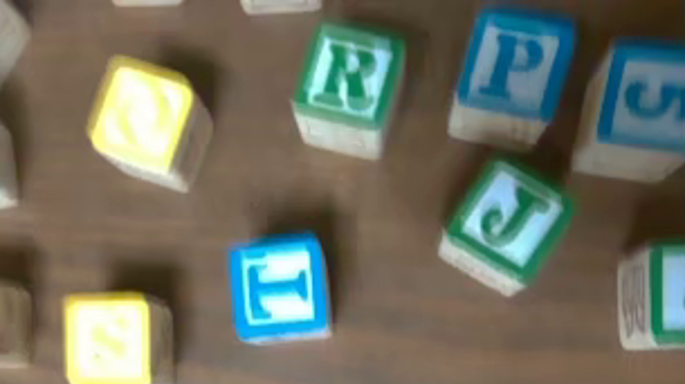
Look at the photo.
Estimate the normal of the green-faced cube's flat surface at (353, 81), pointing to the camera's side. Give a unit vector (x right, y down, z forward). (-0.07, -0.25, -0.96)
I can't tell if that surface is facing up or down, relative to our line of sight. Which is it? Up.
